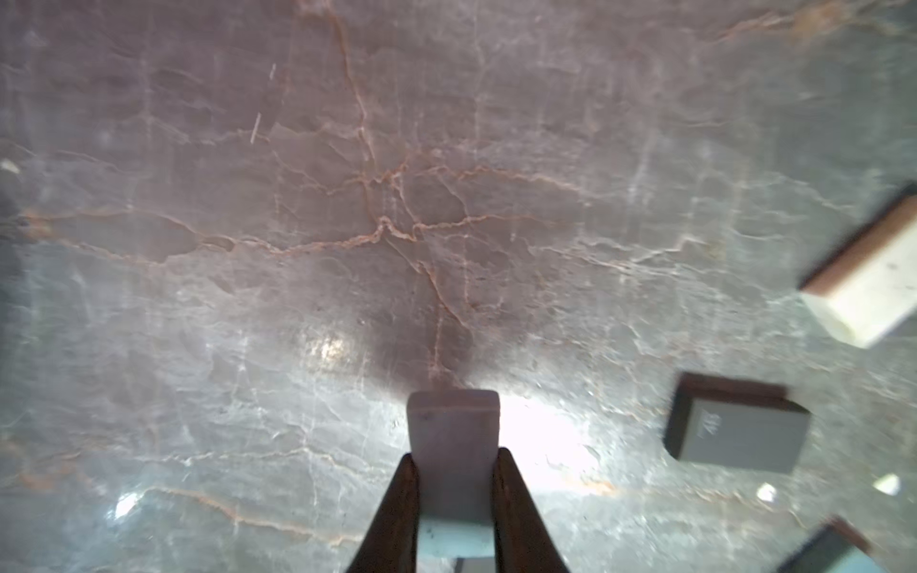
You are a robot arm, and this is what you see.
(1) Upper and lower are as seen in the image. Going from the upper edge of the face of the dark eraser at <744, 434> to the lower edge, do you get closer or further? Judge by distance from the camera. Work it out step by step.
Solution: Normal (right, down, forward): [0.01, 0.19, -0.98]
Result: Further
